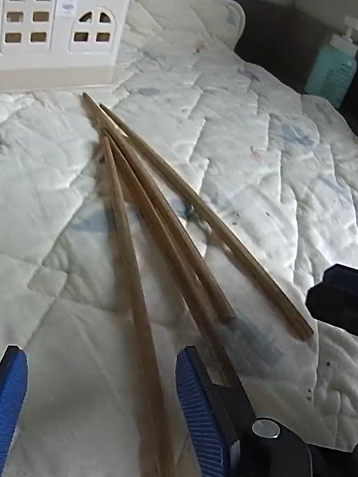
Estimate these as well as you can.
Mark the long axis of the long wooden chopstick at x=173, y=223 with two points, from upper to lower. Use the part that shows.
x=112, y=128 and x=229, y=321
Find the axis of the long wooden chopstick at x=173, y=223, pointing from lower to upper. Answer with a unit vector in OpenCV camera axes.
(-0.43, -0.72, 0.55)
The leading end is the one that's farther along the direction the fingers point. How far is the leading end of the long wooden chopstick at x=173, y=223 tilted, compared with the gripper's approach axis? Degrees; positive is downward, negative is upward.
-37
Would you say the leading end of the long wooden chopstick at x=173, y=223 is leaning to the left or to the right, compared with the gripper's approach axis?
To the left.
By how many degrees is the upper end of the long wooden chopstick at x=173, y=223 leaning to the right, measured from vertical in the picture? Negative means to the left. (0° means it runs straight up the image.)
-31
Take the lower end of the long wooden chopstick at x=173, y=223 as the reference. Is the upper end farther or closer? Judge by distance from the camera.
Farther.
